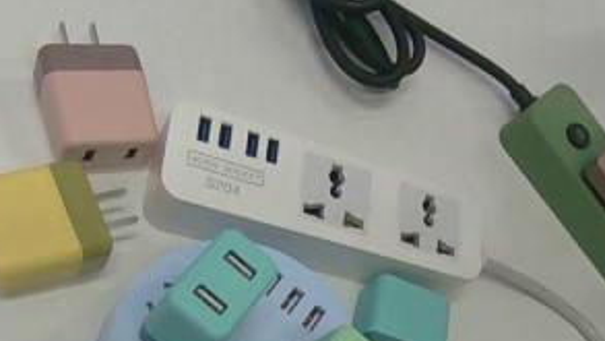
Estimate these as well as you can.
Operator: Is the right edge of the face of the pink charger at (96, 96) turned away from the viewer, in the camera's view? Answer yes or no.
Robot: yes
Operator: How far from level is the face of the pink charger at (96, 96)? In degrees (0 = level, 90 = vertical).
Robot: 2 deg
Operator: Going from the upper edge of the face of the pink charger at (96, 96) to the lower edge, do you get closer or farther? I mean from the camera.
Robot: closer
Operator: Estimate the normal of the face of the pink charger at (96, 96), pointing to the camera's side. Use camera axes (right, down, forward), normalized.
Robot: (0.37, -0.43, -0.82)
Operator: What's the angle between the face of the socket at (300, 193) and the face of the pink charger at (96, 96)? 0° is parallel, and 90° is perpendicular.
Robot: 2 deg
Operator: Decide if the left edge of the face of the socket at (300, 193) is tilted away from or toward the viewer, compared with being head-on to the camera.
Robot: toward the viewer
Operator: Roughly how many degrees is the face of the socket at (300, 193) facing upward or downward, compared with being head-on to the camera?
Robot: 28 deg upward
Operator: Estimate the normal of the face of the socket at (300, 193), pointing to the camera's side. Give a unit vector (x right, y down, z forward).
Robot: (0.38, -0.45, -0.80)
